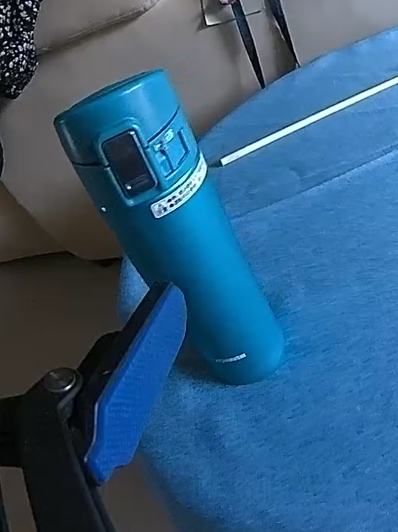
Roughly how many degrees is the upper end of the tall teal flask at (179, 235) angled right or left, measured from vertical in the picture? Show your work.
Ends: upper (104, 88); lower (267, 375)
Result: Left by 29°

